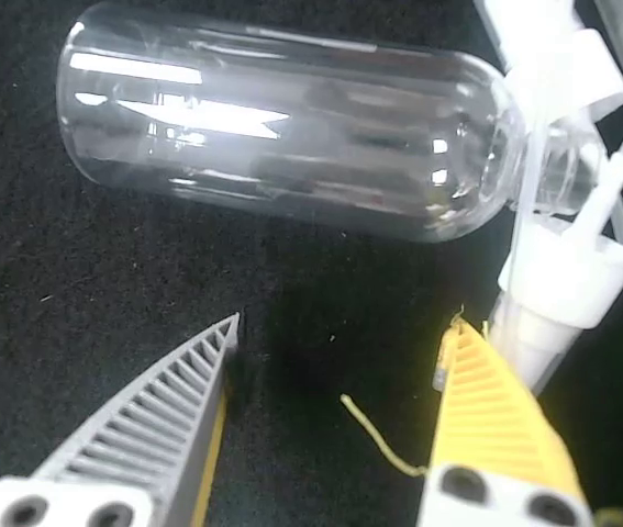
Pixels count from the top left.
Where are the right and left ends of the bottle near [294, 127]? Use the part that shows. [522, 166] and [57, 84]
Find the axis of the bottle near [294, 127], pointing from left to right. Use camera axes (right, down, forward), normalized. x=0.98, y=0.20, z=-0.07
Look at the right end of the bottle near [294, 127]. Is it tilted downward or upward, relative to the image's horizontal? Down
